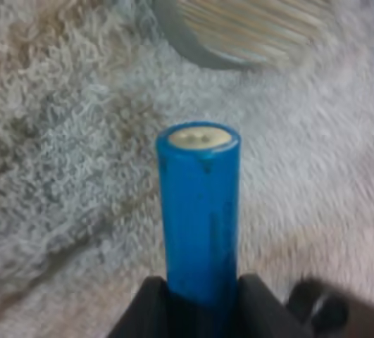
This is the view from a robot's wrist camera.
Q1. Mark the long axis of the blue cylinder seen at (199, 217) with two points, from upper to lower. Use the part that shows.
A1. (193, 122) and (206, 316)

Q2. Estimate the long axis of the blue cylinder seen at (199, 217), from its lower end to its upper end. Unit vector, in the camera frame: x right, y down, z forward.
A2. (-0.07, -0.90, -0.43)

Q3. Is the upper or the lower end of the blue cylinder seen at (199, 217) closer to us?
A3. The upper end

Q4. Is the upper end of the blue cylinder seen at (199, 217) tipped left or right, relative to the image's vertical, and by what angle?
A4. 4 deg left

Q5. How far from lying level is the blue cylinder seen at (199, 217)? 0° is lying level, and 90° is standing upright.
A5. 13 deg

